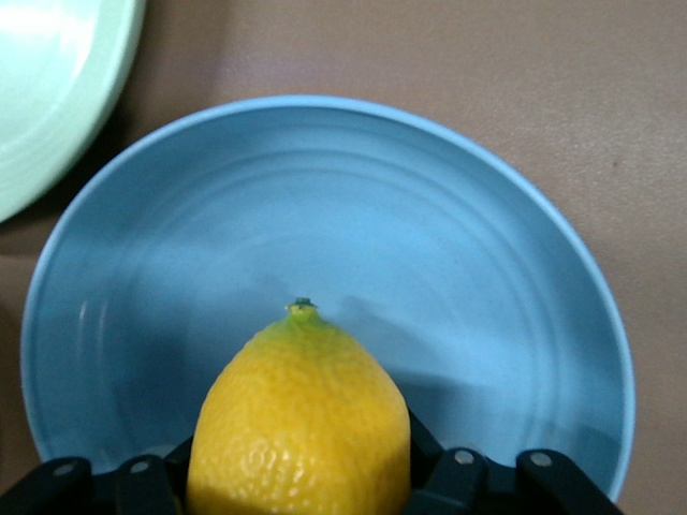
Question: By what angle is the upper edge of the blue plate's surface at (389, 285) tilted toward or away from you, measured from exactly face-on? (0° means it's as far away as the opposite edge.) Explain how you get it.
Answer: Normal (right, down, forward): (-0.15, 0.19, -0.97)
Result: 15° toward

